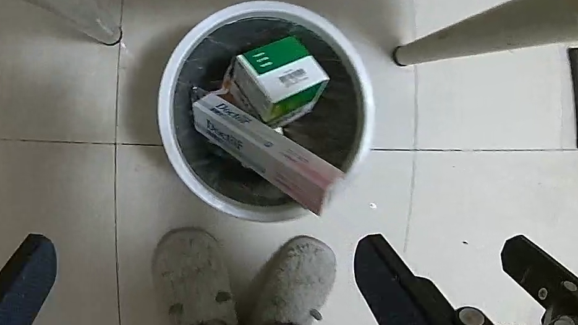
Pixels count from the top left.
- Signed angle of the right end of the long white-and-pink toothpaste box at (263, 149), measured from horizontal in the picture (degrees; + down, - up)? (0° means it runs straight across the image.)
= 35
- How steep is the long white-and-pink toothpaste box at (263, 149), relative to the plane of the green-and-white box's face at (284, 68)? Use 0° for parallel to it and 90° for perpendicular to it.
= 21 degrees
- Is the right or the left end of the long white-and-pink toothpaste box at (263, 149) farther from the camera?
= left
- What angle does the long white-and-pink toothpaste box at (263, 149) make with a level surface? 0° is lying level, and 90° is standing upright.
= 40 degrees
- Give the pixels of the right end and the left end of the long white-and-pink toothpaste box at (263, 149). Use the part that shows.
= (330, 197) and (194, 100)
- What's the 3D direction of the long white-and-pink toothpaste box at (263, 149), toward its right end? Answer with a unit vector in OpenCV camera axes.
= (0.75, 0.53, -0.41)
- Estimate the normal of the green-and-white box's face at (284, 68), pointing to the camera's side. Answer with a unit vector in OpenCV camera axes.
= (0.26, -0.38, -0.89)
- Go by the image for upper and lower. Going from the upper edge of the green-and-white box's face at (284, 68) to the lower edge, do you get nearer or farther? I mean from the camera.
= nearer
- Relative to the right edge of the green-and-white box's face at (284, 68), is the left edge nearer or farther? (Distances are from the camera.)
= nearer
